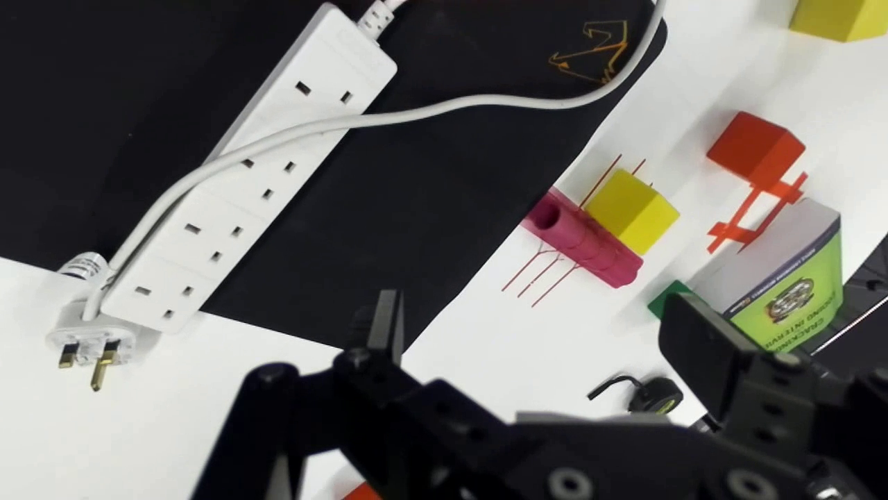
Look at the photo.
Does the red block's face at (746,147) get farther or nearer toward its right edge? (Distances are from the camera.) nearer
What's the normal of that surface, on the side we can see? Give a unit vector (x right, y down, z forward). [-0.77, -0.14, -0.62]
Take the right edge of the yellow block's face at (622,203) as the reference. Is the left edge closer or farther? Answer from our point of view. farther
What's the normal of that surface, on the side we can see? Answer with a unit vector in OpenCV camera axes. [-0.69, -0.31, -0.65]
